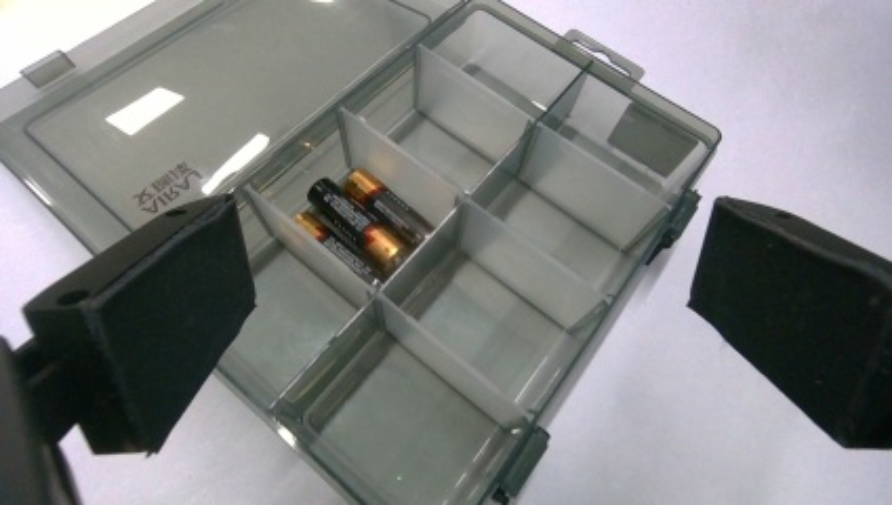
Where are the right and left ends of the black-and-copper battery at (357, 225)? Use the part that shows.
(400, 263) and (312, 186)
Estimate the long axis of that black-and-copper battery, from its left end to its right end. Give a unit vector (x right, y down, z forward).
[0.74, 0.63, -0.22]
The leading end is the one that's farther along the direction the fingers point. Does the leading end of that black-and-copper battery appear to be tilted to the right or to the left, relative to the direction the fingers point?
To the left
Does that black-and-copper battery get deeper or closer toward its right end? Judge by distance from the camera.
Closer
